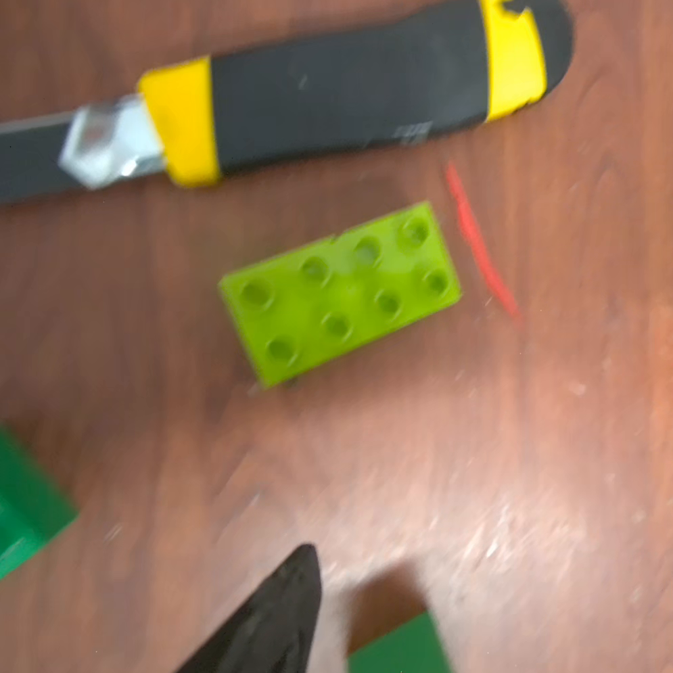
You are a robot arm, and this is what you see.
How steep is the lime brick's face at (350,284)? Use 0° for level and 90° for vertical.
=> 1 deg
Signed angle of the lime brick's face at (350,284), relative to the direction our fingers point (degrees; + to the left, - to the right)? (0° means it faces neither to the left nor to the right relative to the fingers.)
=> -21
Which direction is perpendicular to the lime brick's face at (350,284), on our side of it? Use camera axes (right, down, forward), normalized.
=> (-0.01, 0.09, -1.00)
